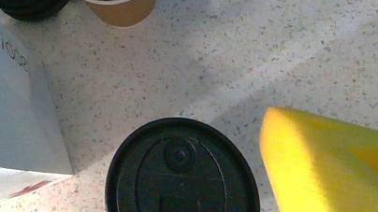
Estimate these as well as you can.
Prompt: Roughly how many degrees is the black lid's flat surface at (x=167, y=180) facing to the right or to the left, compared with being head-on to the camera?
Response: left by 3°

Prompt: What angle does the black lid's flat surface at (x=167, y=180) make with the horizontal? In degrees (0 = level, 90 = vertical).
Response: 4°

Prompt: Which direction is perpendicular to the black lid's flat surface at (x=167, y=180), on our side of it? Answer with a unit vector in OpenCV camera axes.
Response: x=-0.01, y=-0.22, z=-0.98

